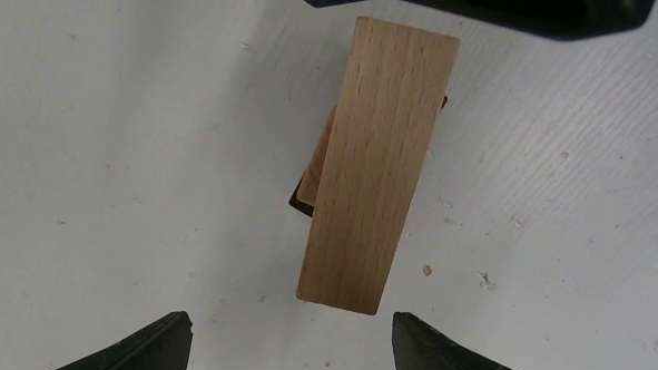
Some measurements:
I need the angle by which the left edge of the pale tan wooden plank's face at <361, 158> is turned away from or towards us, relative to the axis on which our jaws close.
away by 5 deg
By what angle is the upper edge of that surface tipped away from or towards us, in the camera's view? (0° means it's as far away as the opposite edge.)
towards by 9 deg
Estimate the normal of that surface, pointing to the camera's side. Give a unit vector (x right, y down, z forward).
[-0.03, 0.22, -0.98]
